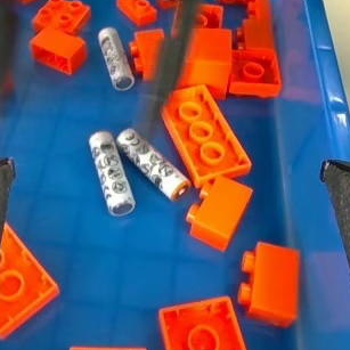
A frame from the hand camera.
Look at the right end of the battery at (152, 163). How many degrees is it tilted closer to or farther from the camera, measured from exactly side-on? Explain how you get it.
Ends: right (183, 193); left (120, 133)
Axis, left to right (right, down, forward): x=0.67, y=0.64, z=-0.37
Result: 25 deg closer
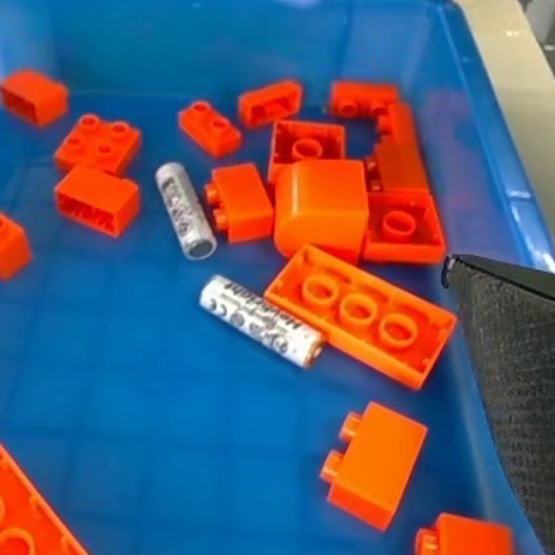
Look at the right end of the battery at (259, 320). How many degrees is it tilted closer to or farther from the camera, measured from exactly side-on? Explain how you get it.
Ends: right (316, 355); left (204, 285)
Axis, left to right (right, down, forward): x=0.82, y=0.48, z=-0.30
Result: 17 deg closer
